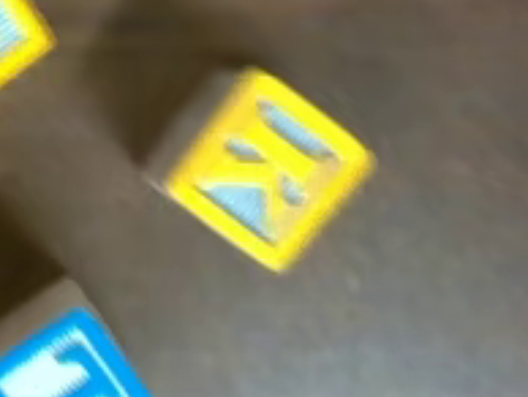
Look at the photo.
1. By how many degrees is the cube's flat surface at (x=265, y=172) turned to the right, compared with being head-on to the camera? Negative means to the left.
17
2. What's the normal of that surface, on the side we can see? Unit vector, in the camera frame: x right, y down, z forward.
(0.28, 0.14, -0.95)
